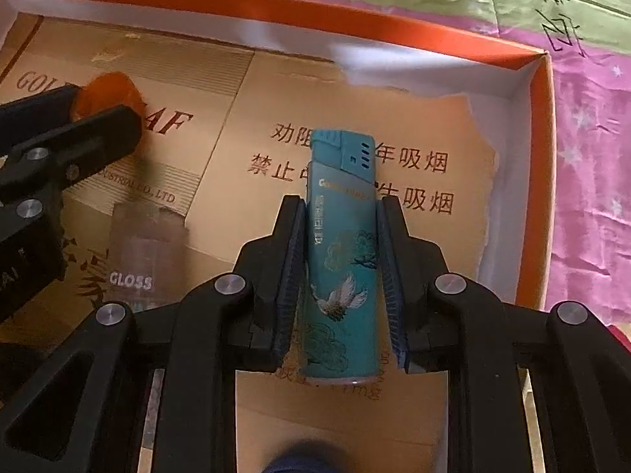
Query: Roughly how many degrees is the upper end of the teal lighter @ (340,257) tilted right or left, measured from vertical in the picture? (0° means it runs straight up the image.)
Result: 1° right
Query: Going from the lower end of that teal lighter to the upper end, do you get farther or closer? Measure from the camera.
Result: farther
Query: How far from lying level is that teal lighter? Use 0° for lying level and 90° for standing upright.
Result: 2°
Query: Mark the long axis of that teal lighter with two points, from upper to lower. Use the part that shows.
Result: (342,130) and (339,383)
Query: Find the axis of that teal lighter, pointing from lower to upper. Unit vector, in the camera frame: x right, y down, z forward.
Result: x=0.04, y=-0.98, z=0.21
